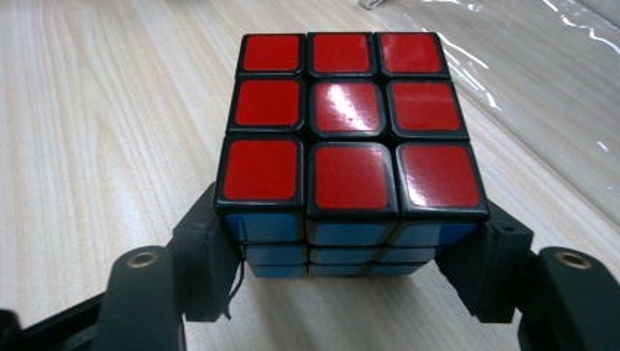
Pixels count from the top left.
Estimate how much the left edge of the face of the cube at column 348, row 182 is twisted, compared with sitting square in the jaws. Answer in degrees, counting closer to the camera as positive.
0
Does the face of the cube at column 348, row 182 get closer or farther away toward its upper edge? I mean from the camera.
Farther away
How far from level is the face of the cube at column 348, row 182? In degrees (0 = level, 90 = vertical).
2°
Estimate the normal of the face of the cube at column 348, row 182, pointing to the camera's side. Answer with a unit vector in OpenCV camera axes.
x=0.01, y=-0.51, z=-0.86
